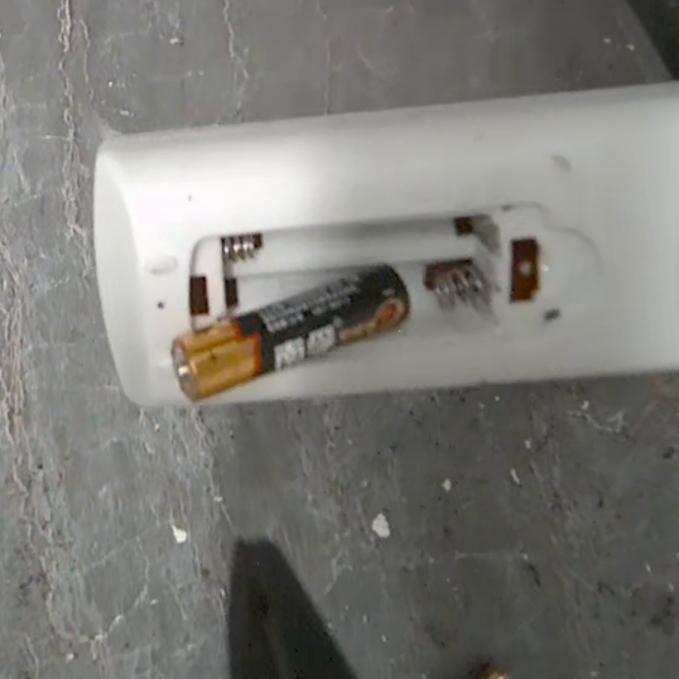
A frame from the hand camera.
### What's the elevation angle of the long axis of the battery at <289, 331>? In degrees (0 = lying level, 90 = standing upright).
5°

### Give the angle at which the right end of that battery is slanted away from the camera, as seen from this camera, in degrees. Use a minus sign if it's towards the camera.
20

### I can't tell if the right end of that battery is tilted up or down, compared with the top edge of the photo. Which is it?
Up

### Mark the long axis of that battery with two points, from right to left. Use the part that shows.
<405, 286> and <177, 375>

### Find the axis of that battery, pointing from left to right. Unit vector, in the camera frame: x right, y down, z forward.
(0.86, -0.34, 0.38)

